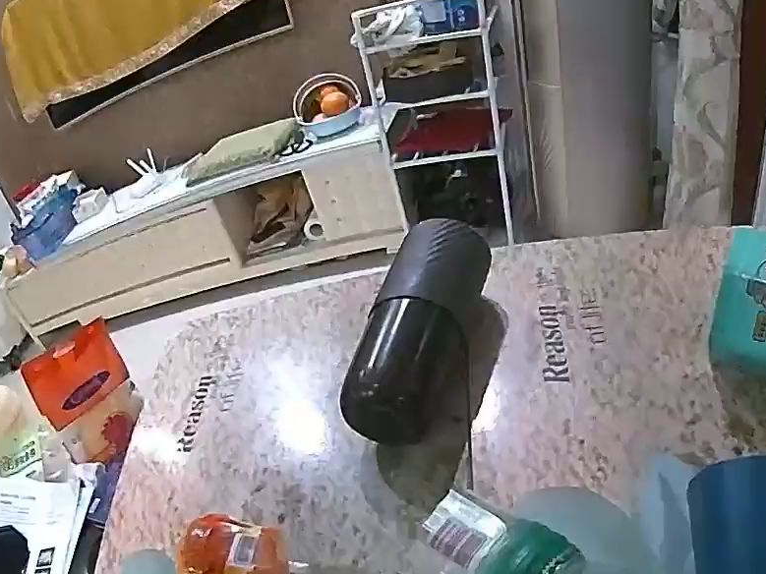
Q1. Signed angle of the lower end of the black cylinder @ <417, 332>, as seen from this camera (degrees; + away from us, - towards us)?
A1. -35

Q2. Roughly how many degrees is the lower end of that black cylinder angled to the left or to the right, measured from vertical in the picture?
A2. left by 18°

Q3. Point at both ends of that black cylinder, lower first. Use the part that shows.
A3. <382, 444> and <456, 221>

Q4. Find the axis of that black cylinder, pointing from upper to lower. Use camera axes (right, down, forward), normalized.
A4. [-0.28, 0.75, -0.59]

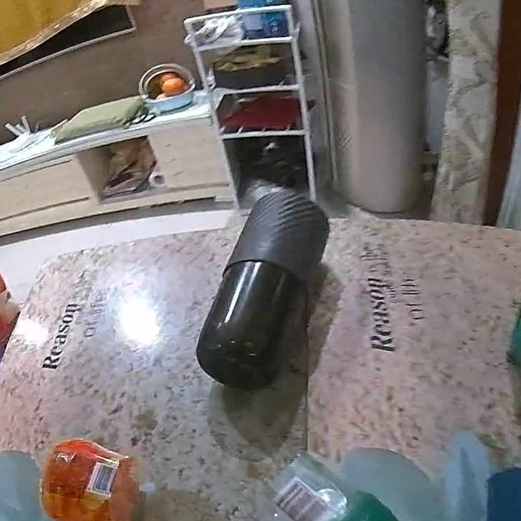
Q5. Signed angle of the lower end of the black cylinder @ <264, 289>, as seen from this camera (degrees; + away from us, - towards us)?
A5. -34

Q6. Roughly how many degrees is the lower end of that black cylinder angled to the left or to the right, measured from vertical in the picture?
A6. left by 20°

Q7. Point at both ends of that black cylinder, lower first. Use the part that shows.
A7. <229, 387> and <299, 192>

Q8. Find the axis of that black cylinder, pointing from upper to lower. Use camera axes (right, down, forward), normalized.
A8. [-0.28, 0.76, -0.58]

